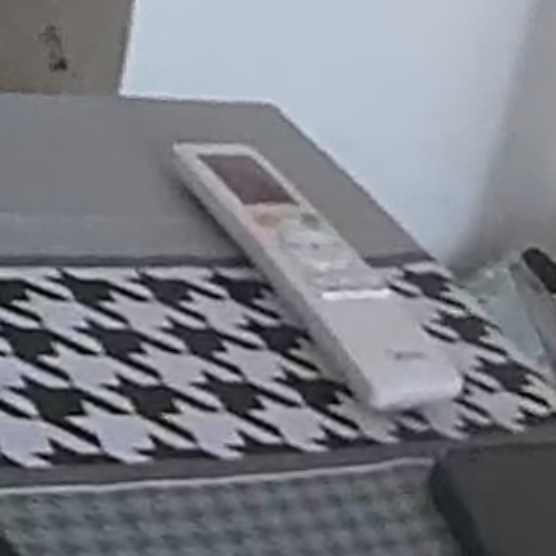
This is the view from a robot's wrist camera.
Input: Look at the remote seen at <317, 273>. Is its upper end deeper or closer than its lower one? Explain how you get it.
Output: Ends: upper <186, 132>; lower <437, 421>
Axis, lower to upper (right, down, forward): x=-0.50, y=-0.53, z=0.69
Result: Deeper
